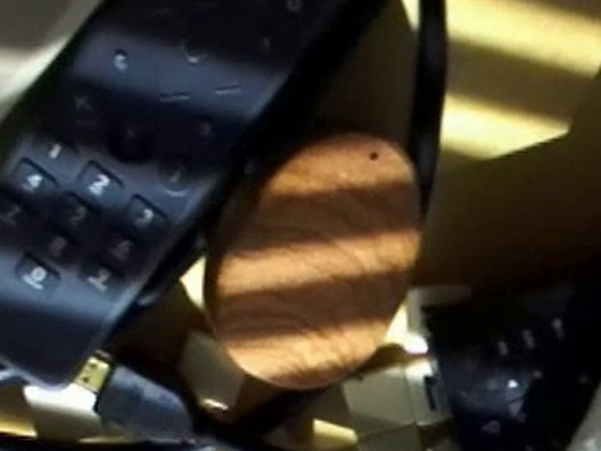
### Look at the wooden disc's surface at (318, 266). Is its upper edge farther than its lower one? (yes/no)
No.

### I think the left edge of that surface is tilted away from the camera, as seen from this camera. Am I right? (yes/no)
No.

